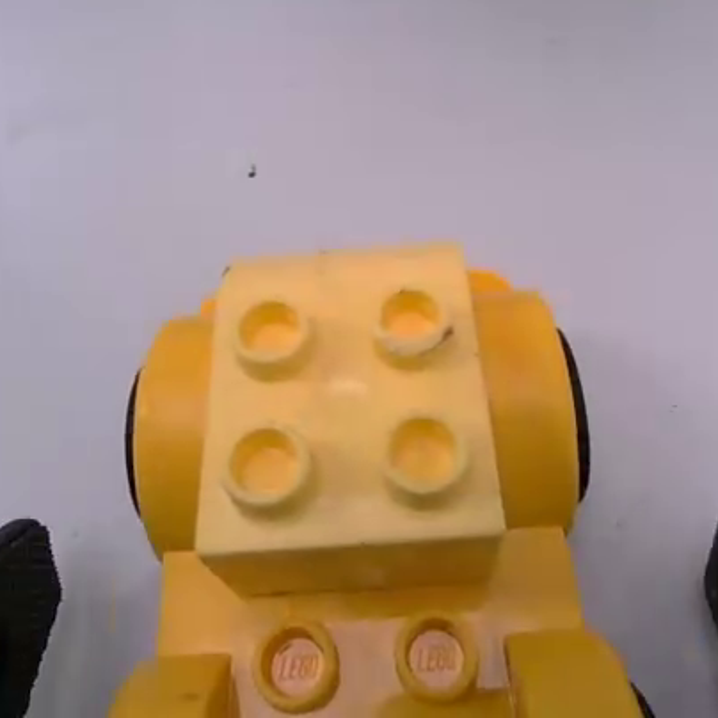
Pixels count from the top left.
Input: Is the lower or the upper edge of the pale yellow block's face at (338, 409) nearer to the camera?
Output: Lower
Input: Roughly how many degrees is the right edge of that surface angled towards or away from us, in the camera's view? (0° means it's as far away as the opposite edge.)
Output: 7 deg towards
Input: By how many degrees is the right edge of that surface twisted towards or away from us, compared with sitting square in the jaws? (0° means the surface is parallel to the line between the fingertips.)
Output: 3 deg towards
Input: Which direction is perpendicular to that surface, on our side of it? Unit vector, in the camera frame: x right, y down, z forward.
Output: (-0.08, -0.46, -0.88)
